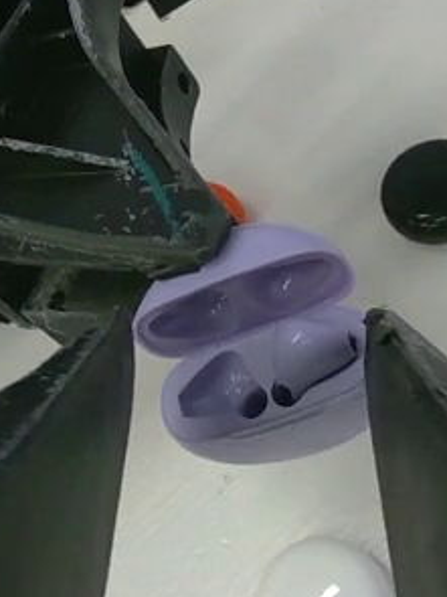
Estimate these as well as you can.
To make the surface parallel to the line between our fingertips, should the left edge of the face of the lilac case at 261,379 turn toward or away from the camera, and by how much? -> turn it 11 degrees toward the camera
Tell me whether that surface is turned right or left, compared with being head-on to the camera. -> left
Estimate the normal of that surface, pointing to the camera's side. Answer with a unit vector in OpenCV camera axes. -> [-0.22, -0.07, -0.97]
